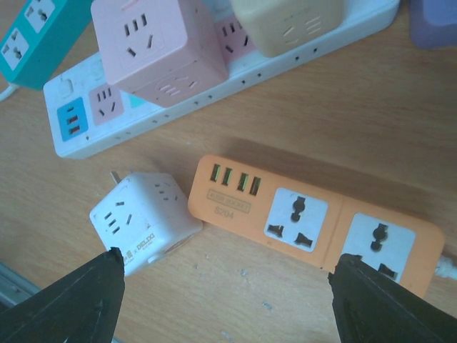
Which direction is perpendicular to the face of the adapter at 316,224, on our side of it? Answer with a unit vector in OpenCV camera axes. x=-0.35, y=-0.02, z=-0.93
